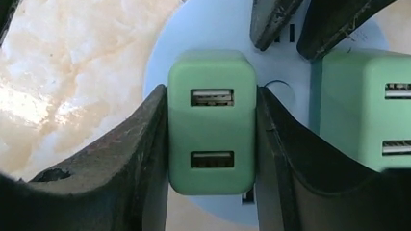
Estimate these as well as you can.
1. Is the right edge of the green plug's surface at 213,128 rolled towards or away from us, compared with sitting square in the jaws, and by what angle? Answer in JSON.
{"direction": "away", "degrees": 4}
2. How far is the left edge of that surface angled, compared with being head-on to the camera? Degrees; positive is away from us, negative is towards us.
-3
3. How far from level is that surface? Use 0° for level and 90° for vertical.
5 degrees
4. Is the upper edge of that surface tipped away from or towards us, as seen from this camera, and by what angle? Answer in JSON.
{"direction": "towards", "degrees": 13}
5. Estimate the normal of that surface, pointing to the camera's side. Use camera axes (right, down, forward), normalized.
x=0.04, y=0.20, z=-0.98
